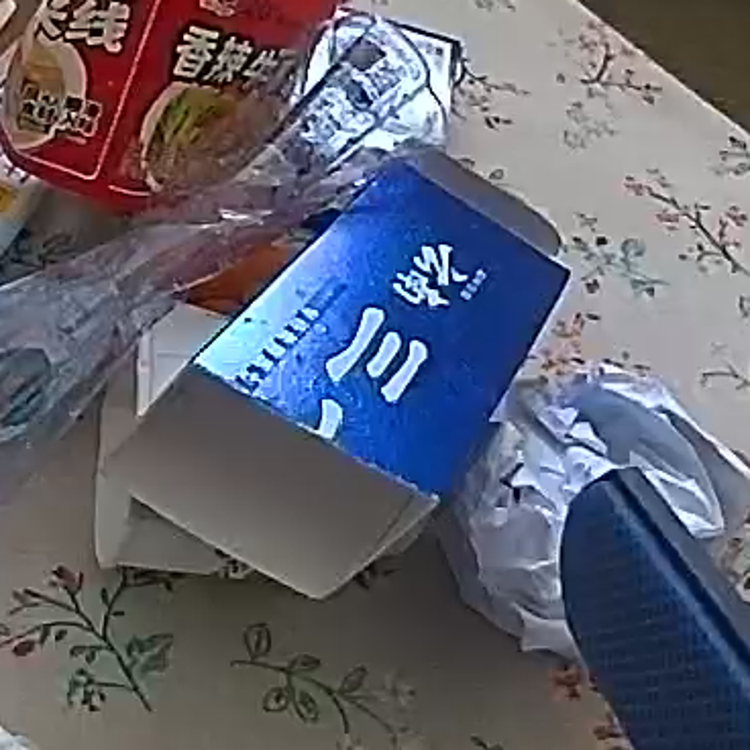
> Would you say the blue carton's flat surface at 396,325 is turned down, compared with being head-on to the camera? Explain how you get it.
Normal (right, down, forward): [0.39, -0.67, -0.63]
Result: Nope.
